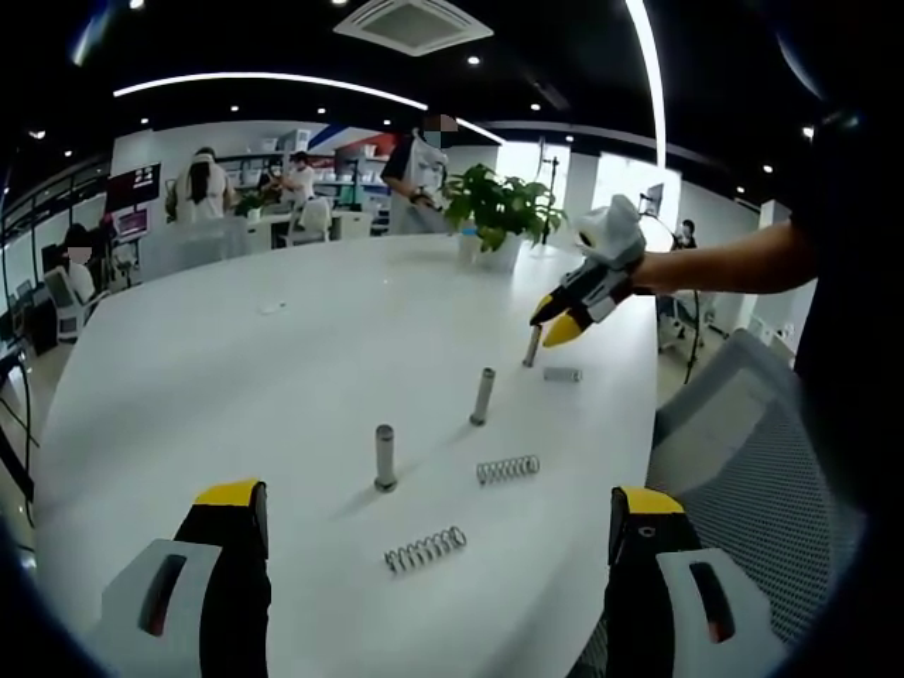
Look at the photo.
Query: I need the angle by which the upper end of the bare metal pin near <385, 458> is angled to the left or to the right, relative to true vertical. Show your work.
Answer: Ends: upper <384, 424>; lower <386, 492>
Axis, lower to upper (right, down, forward): x=0.13, y=-0.89, z=-0.44
Up: x=0.12, y=-0.89, z=-0.44
Result: 1° to the right
